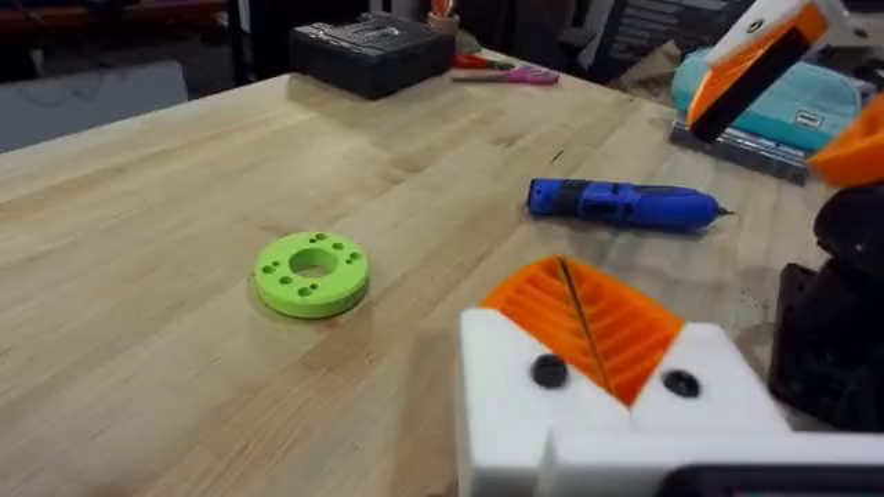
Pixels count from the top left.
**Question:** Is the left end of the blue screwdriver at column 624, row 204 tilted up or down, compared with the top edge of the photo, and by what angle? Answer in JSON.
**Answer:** {"direction": "up", "degrees": 6}

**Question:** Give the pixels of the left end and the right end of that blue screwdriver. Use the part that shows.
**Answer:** column 528, row 194 and column 732, row 216

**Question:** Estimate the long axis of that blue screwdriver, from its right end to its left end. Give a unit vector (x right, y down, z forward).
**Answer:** (-0.99, -0.11, -0.01)

